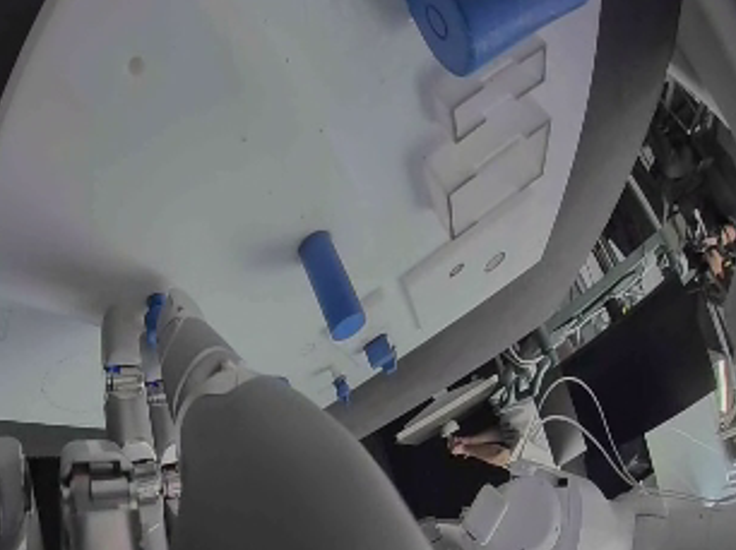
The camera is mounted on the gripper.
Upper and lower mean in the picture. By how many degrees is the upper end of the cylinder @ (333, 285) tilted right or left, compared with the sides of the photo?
Left by 25 degrees
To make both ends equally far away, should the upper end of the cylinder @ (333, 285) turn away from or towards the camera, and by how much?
Turn it towards the camera by 33 degrees
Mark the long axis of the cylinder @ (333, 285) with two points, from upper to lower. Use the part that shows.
(310, 237) and (354, 333)
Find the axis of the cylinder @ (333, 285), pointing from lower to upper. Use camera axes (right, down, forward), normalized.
x=-0.46, y=-0.73, z=0.50
